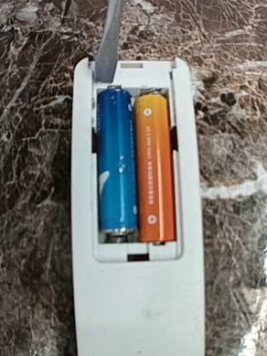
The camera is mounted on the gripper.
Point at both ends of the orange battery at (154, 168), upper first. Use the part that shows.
(151, 93) and (157, 242)
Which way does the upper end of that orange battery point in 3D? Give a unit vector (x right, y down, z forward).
(-0.02, -0.98, 0.21)
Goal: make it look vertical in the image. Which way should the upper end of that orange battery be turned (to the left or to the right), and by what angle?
turn it 2° to the right
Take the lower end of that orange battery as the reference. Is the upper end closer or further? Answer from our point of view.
further
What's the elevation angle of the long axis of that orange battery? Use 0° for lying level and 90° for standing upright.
0°
